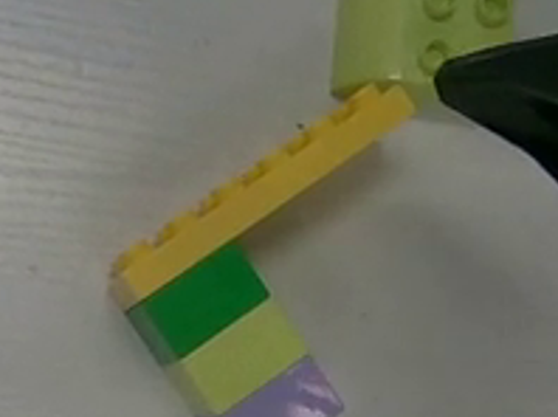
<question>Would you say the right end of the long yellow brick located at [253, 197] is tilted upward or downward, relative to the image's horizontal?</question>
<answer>Up.</answer>
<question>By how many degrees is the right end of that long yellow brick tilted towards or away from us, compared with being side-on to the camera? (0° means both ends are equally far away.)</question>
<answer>Away by 20°.</answer>
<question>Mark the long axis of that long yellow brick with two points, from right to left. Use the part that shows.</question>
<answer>[407, 92] and [111, 293]</answer>
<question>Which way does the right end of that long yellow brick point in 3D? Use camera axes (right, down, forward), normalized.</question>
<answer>[0.78, -0.52, 0.35]</answer>
